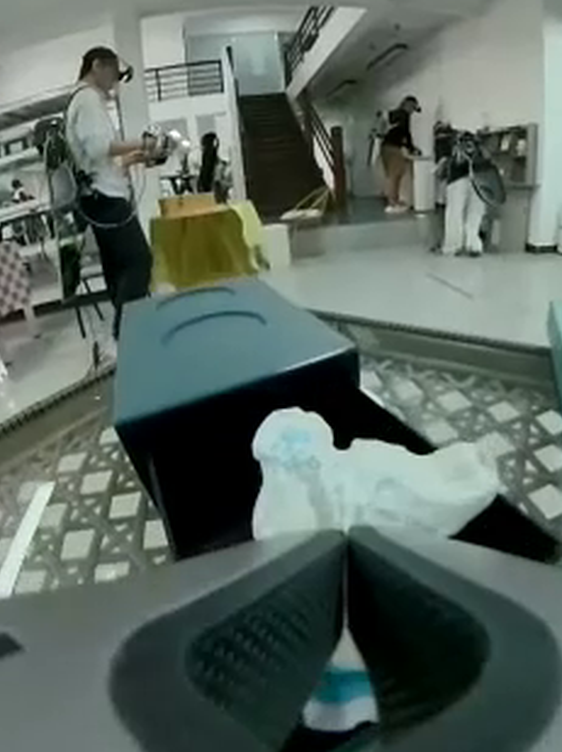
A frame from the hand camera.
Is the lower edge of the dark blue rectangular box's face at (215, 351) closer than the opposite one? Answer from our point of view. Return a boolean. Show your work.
Normal (right, down, forward): [-0.13, -0.87, -0.48]
Result: true
